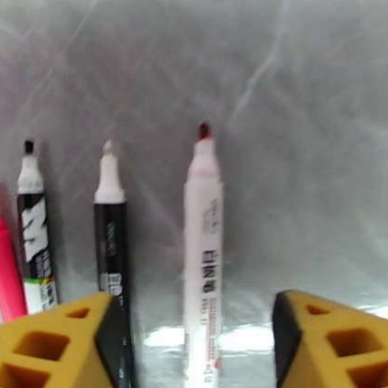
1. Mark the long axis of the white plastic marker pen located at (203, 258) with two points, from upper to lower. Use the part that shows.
(206, 123) and (199, 387)
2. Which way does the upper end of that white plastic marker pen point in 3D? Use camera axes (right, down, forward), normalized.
x=0.03, y=-1.00, z=-0.03
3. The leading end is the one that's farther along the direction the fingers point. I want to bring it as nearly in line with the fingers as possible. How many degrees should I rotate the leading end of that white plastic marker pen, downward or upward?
Turn it 54 degrees downward.
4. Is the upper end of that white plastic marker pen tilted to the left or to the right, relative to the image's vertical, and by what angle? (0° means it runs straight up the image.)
2 degrees to the right.
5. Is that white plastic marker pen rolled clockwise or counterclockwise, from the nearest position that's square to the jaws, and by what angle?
2 degrees clockwise.
